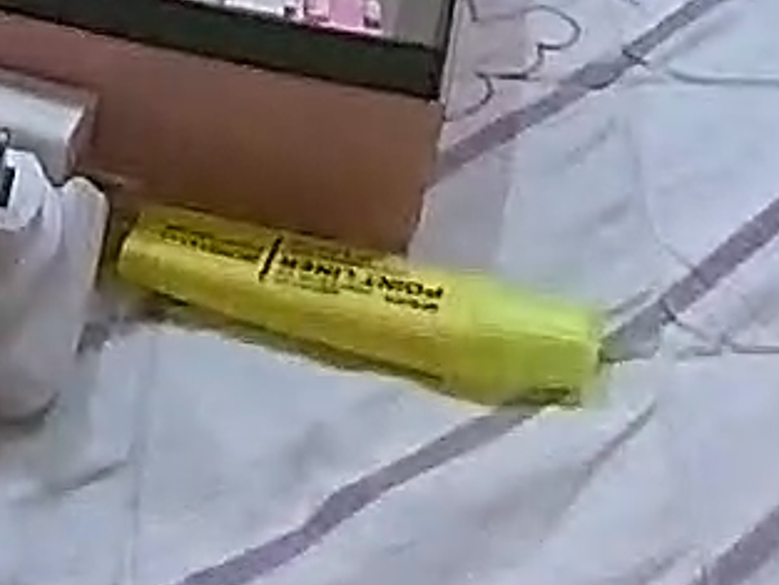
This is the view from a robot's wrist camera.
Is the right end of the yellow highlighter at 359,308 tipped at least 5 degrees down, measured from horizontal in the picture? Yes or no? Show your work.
Ends: right 598,363; left 123,238
Result: yes
